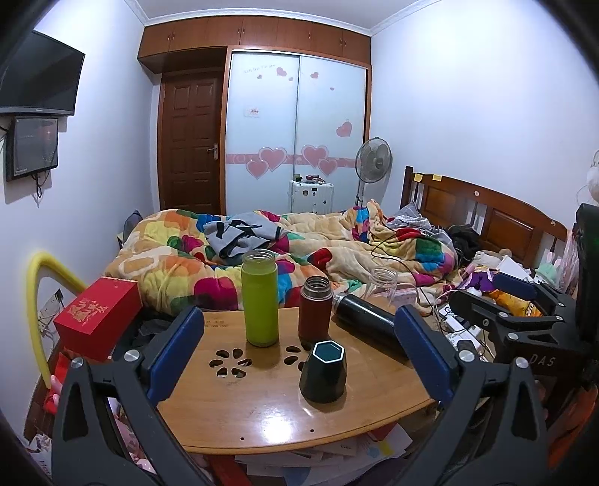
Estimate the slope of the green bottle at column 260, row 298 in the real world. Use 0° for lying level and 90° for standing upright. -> 87°
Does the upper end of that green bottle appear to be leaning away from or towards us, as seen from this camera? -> towards
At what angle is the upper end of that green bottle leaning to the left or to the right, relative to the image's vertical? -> 2° left
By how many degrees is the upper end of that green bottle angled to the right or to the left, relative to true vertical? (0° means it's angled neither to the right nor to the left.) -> 1° right
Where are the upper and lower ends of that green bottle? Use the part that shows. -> column 259, row 249 and column 263, row 347
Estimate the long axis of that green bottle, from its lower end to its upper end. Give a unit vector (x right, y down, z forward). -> x=0.05, y=-0.95, z=-0.31
